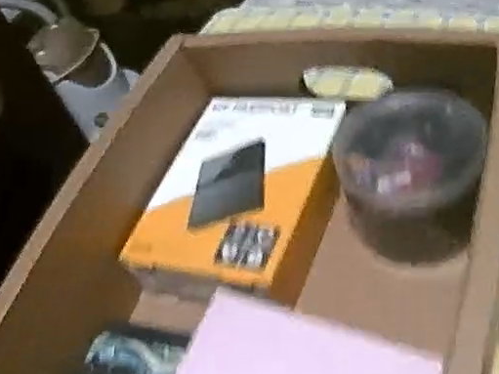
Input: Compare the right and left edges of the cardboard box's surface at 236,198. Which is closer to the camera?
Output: The right edge.
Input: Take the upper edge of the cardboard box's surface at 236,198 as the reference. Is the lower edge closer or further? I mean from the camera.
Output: Closer.
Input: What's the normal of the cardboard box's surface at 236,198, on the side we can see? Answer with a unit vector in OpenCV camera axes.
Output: x=-0.30, y=-0.66, z=-0.69
